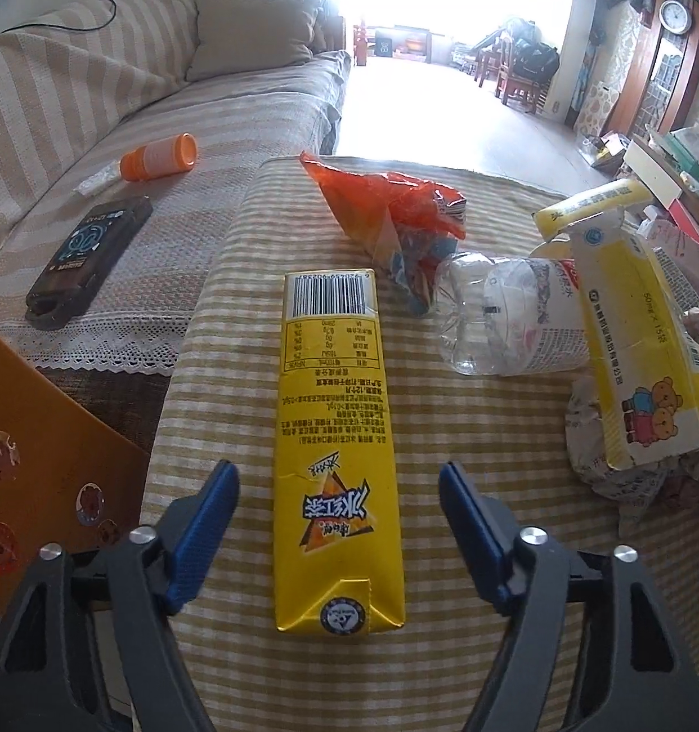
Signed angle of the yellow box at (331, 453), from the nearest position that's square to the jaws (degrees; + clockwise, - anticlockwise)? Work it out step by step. Ends: upper (331, 269); lower (332, 635)
Axis, lower to upper (right, down, forward): x=-0.02, y=-0.87, z=0.49
Fingers: x=-0.03, y=-0.23, z=0.97
Result: -1
